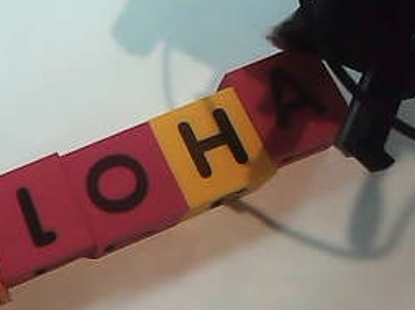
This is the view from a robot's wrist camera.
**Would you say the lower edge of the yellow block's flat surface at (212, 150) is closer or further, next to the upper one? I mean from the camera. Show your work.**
Normal (right, down, forward): x=0.17, y=-0.24, z=-0.96
Result: Closer

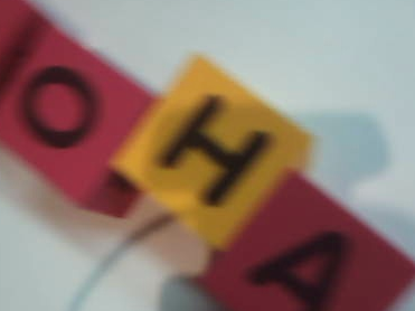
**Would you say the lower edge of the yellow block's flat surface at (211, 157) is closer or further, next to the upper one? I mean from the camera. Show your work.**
Normal (right, down, forward): x=-0.16, y=-0.22, z=-0.96
Result: Closer

